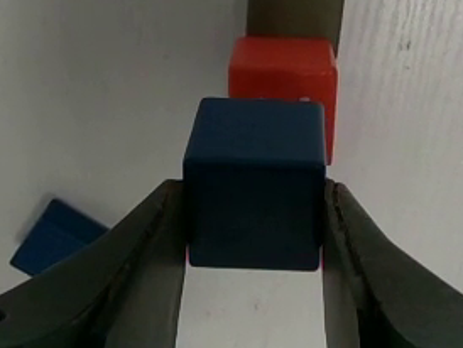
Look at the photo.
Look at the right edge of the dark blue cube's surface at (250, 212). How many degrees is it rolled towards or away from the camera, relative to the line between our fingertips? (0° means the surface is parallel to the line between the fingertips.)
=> 1° away from the camera
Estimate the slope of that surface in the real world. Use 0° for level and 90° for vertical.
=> 3°
